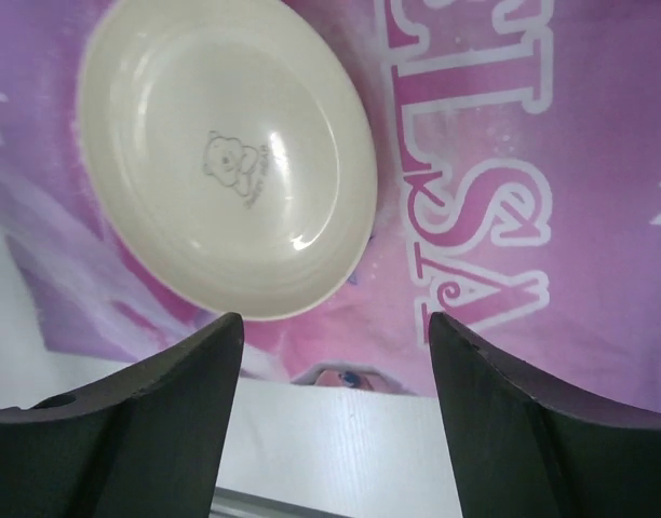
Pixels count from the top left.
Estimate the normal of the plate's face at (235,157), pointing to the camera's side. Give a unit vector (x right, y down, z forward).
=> (-0.36, 0.41, -0.84)
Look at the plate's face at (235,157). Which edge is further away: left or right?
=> Left.
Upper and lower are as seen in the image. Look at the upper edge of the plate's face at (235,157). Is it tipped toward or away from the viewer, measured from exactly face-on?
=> Toward.
